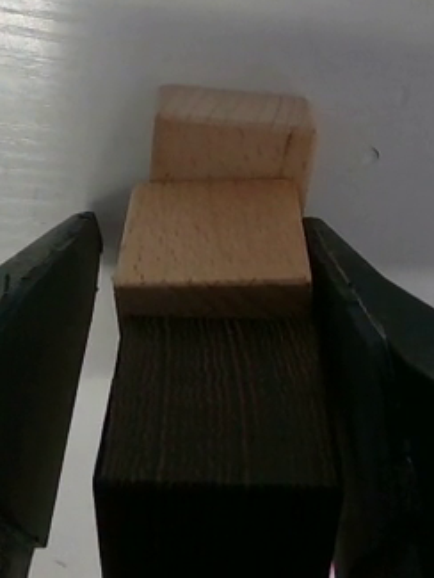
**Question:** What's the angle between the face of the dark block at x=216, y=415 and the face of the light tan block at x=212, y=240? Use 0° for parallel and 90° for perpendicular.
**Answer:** 2°.

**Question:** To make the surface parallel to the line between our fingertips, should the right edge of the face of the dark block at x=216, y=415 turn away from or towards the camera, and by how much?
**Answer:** Turn it 1° away from the camera.

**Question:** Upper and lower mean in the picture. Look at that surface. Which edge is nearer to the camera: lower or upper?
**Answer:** The lower edge.

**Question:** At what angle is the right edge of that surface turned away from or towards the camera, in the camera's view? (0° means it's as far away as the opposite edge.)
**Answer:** 2° towards the camera.

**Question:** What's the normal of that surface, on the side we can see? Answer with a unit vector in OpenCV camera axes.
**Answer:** (-0.03, -0.78, -0.63)

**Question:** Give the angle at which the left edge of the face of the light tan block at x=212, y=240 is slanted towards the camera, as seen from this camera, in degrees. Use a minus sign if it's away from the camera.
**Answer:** -3

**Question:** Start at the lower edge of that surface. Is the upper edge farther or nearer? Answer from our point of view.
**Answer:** Farther.

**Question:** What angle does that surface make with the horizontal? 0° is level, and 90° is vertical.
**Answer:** 89°.

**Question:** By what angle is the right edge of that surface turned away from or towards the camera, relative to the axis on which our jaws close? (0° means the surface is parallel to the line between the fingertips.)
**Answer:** 1° towards the camera.

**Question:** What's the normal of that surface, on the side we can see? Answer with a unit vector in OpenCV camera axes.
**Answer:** (-0.03, -0.76, -0.65)

